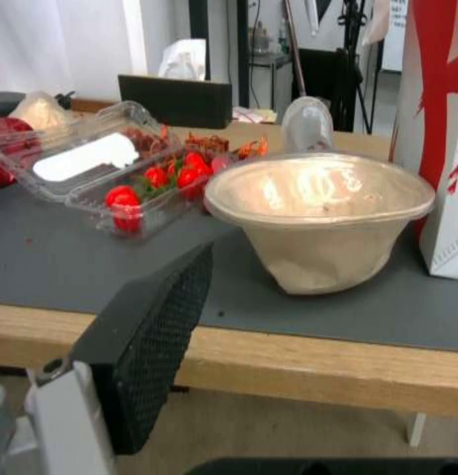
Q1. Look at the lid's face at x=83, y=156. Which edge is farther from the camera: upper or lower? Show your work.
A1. Normal (right, down, forward): x=0.26, y=-0.76, z=-0.60
Result: Upper.

